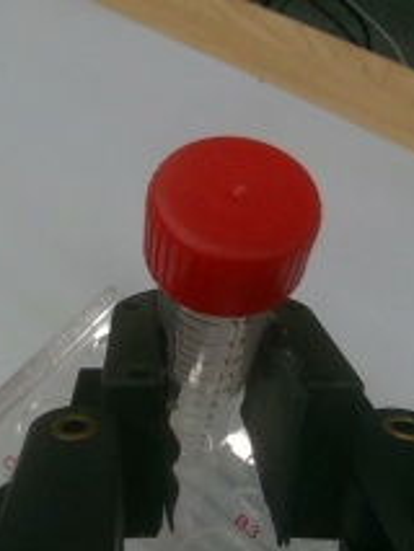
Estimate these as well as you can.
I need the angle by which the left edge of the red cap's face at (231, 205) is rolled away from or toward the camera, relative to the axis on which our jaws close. 0 deg
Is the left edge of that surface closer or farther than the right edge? Closer
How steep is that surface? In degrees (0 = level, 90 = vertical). 2 deg
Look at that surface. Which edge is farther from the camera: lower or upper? The upper edge
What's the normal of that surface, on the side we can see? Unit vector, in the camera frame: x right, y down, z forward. [0.09, -0.55, -0.83]
